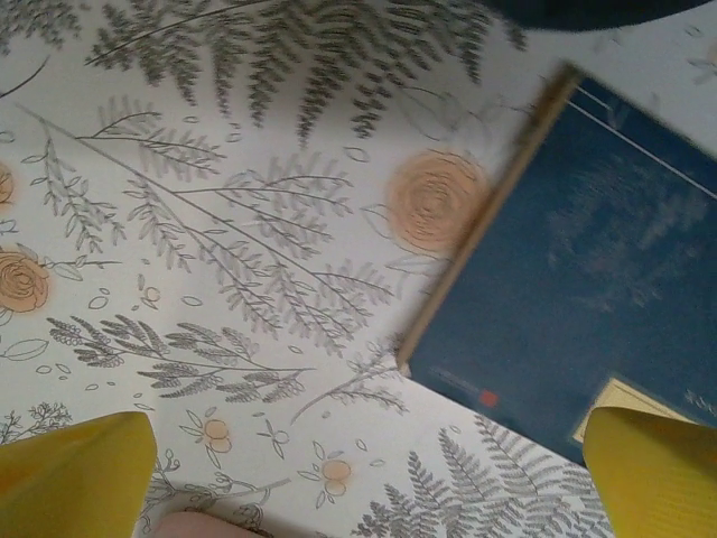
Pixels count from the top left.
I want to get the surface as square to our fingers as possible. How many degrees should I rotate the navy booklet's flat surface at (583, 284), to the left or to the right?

turn it 1° to the left

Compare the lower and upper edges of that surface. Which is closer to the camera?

the upper edge

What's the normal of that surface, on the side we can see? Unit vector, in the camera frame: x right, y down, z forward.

(0.00, 0.24, -0.97)

